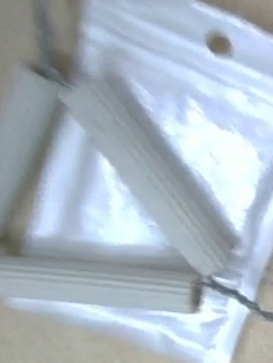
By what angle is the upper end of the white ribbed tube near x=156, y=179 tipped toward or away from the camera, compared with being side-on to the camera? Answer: Toward by 2°.
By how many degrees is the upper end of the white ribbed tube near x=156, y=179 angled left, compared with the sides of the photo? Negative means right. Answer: 39
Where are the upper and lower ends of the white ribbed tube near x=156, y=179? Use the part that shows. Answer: x=80, y=83 and x=226, y=266
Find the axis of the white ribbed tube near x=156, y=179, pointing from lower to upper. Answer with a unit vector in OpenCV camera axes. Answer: (-0.59, -0.81, -0.02)
